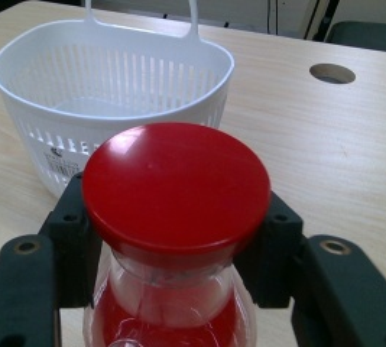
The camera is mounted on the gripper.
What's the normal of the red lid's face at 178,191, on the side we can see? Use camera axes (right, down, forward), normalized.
x=0.12, y=-0.75, z=-0.65
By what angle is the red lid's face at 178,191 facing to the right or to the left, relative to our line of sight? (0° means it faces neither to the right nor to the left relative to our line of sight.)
7° to the right
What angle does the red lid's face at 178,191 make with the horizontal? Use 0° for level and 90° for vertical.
5°
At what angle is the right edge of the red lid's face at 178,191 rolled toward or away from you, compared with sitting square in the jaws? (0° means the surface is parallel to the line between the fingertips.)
1° toward me
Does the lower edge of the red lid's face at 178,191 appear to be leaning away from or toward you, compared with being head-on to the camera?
toward me
